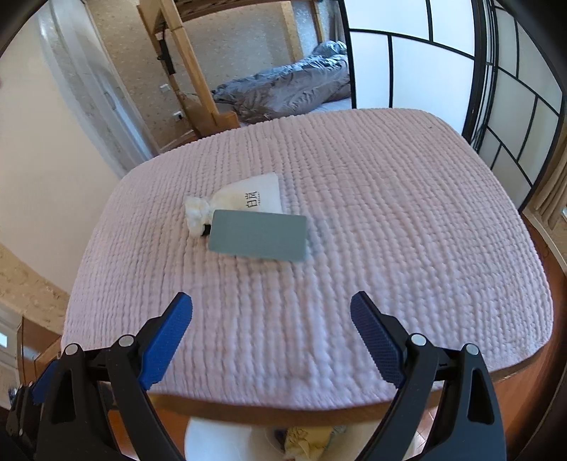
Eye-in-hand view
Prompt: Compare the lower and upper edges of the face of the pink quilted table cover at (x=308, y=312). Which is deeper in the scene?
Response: Upper

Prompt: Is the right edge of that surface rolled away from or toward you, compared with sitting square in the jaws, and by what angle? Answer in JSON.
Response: {"direction": "toward", "degrees": 13}

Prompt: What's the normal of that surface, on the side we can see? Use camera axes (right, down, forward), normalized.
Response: [-0.18, -0.58, -0.80]

